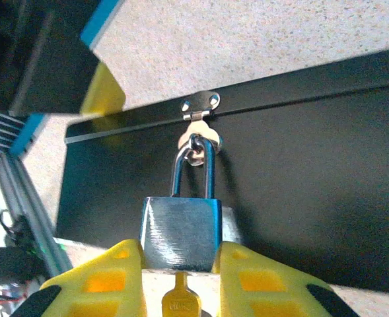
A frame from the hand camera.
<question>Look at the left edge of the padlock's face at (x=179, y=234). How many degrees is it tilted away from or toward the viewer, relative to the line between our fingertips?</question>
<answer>Away from the viewer by 6°.</answer>
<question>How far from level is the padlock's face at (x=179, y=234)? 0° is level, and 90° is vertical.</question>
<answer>25°.</answer>
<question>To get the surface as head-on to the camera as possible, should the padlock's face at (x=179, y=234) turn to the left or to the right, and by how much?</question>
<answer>Turn it to the right by 7°.</answer>
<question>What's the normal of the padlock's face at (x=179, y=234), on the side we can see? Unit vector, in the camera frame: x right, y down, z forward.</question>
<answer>(-0.06, -0.32, -0.95)</answer>
